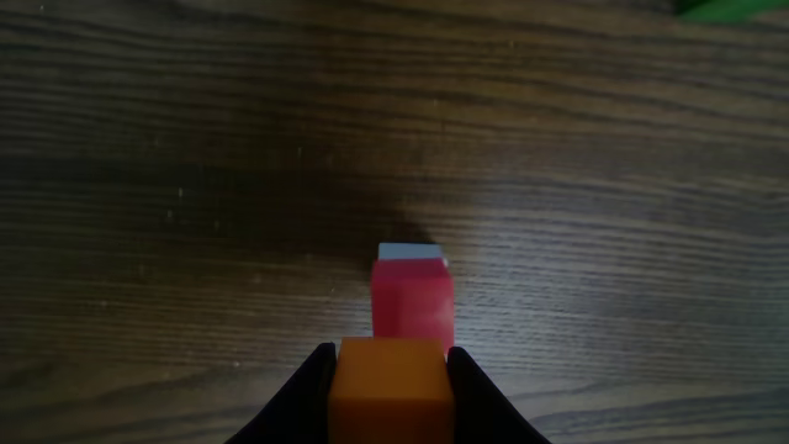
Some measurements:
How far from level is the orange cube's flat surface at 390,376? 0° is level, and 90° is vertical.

83 degrees

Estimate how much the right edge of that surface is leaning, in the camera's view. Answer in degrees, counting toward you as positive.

0

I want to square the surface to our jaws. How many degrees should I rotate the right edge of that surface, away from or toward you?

0 degrees

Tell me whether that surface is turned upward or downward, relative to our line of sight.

Upward

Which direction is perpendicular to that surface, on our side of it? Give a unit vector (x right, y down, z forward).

(0.00, -0.97, -0.25)

